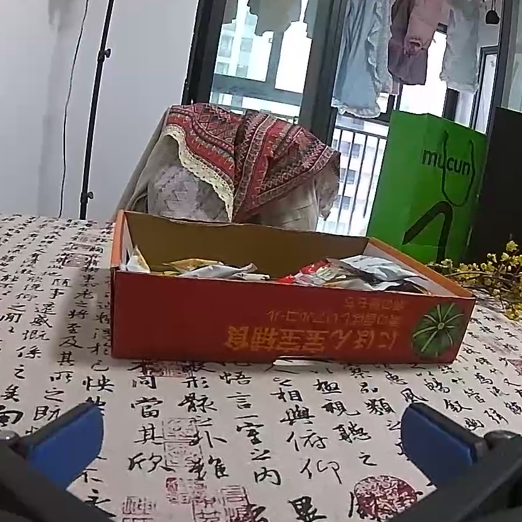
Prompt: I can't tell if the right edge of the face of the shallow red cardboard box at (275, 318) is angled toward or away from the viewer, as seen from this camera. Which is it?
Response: away

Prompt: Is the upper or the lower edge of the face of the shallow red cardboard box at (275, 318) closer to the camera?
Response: upper

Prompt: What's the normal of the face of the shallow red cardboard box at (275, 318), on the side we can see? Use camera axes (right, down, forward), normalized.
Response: x=0.25, y=0.34, z=-0.91

